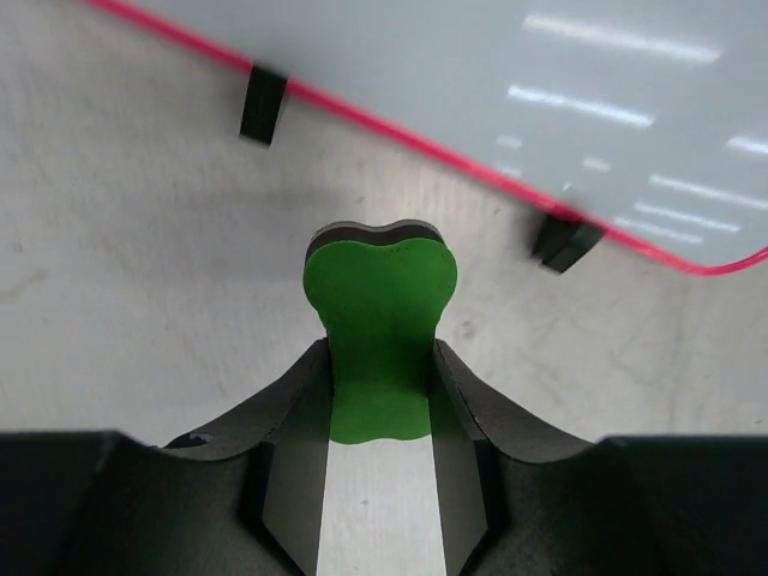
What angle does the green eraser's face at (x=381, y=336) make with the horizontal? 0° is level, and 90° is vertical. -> 12 deg.
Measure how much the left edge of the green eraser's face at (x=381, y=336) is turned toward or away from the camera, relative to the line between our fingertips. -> 5 deg toward.
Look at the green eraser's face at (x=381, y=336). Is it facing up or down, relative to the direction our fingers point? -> Up.
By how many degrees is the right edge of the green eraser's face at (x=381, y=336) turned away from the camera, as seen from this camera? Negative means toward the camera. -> 5
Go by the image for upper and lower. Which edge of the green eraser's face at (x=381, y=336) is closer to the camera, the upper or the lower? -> Upper.
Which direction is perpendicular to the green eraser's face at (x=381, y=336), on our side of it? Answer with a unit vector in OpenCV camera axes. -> (0.07, 0.41, -0.91)
